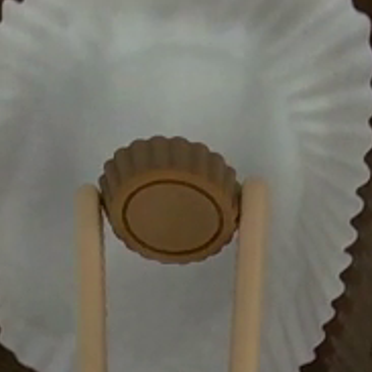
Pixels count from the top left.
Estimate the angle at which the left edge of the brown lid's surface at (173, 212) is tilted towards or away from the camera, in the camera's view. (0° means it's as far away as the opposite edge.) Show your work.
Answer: Normal (right, down, forward): x=-0.03, y=0.29, z=-0.96
Result: Away from the camera by 2°.
